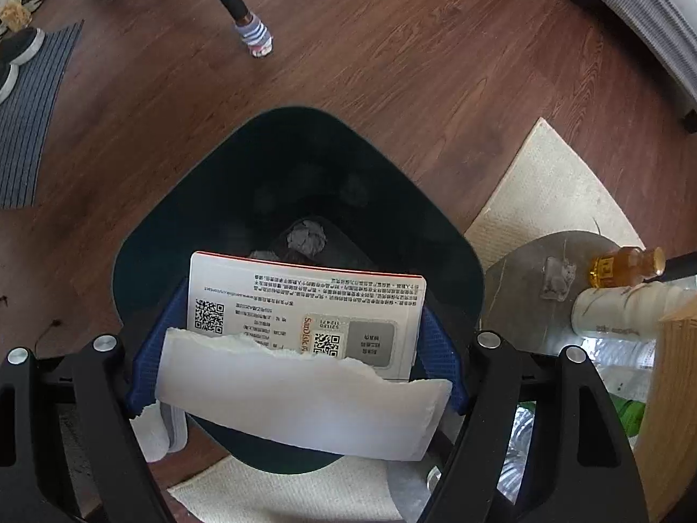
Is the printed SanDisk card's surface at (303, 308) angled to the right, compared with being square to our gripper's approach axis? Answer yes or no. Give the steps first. Normal (right, down, forward): [0.00, 0.04, -1.00]
Fingers: [-0.15, -0.47, 0.87]
Result: No.
